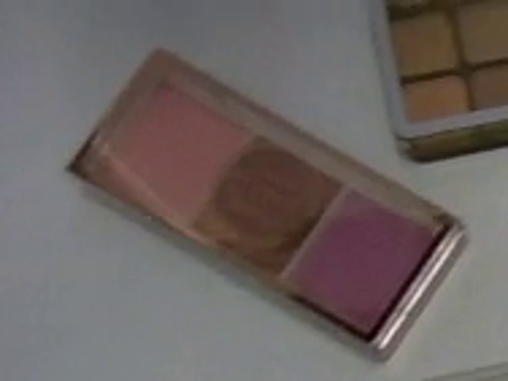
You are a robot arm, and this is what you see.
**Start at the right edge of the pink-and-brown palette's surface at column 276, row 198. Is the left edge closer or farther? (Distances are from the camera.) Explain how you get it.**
Normal (right, down, forward): x=-0.41, y=-0.49, z=-0.77
Result: Farther.

